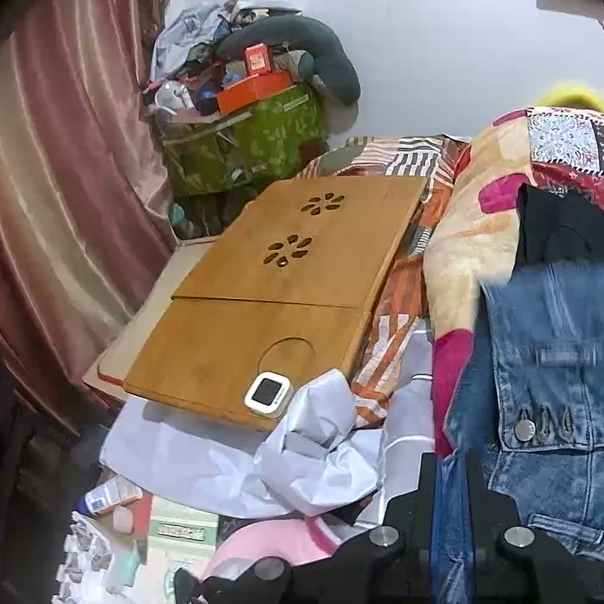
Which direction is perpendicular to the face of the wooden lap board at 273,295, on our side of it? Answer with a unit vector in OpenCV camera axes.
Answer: [-0.29, -0.71, -0.64]
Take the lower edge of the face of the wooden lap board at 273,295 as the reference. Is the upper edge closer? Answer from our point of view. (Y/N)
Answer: N
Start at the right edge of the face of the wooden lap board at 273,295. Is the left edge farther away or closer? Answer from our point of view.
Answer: Farther away
